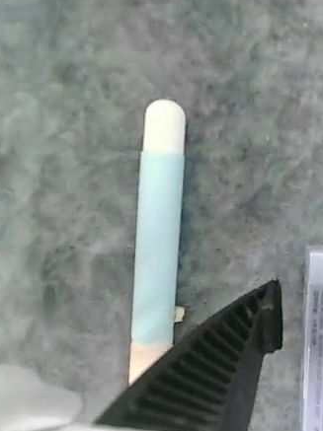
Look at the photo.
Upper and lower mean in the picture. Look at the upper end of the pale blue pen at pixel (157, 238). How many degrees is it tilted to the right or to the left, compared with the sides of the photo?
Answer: 3 degrees right
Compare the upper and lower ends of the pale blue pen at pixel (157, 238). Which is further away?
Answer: lower
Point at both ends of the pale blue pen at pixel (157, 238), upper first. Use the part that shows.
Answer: (164, 99) and (149, 381)
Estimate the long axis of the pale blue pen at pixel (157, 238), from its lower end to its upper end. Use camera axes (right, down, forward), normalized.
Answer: x=0.05, y=-0.99, z=-0.13
